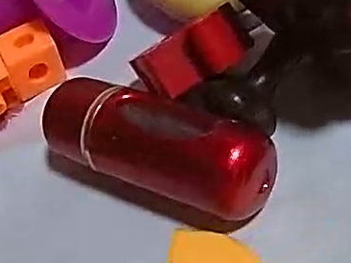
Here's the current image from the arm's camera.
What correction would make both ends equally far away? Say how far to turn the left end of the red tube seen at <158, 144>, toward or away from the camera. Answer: turn it toward the camera by 33°
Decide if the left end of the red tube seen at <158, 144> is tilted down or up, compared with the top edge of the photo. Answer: up
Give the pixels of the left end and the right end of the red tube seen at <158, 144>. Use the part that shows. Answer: <46, 102> and <271, 188>
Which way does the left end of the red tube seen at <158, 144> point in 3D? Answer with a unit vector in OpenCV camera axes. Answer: (-0.81, -0.30, 0.50)
